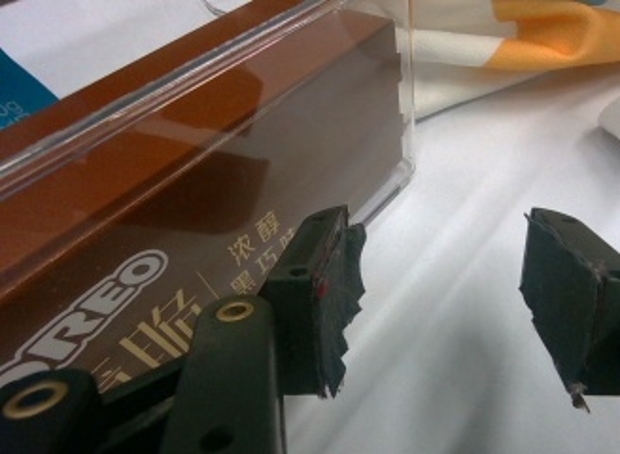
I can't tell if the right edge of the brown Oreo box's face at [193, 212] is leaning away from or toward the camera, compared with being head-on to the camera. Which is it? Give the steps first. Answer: Normal (right, down, forward): x=0.70, y=0.42, z=-0.58
Result: Away from the camera
